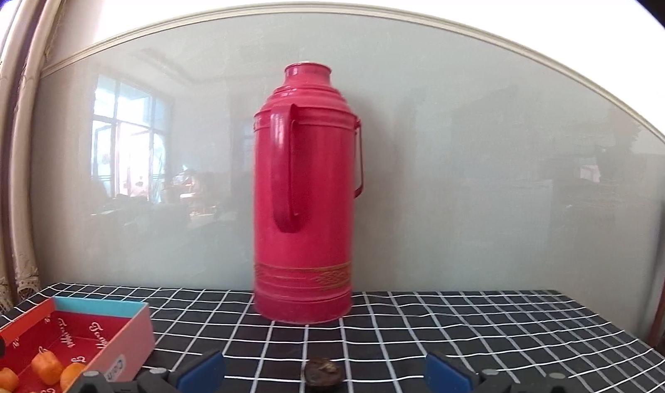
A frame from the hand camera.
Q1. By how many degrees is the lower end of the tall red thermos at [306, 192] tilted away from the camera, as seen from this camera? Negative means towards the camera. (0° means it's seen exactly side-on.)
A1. 5

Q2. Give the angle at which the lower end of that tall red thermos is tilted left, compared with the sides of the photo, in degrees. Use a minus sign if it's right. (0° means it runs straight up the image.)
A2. 2

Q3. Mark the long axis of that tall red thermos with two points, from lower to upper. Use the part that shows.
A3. [303, 324] and [312, 62]

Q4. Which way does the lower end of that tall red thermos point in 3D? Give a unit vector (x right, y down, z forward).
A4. (-0.05, 1.00, 0.08)

